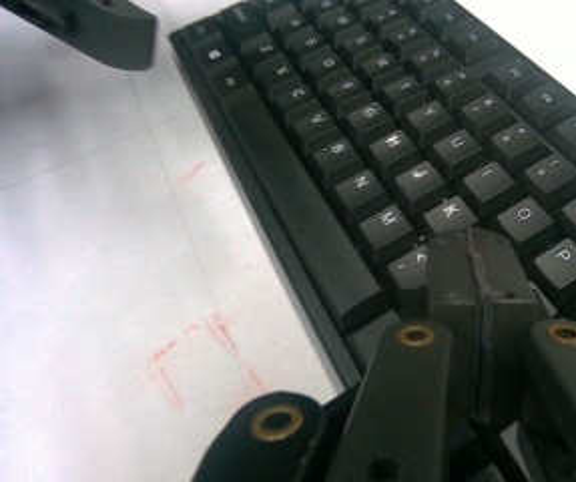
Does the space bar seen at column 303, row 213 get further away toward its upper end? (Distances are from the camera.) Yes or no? yes
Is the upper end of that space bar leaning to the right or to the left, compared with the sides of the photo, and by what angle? 30 deg left
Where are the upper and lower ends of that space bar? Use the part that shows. column 235, row 93 and column 365, row 321
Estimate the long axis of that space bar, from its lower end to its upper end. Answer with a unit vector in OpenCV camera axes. (-0.35, -0.71, 0.61)
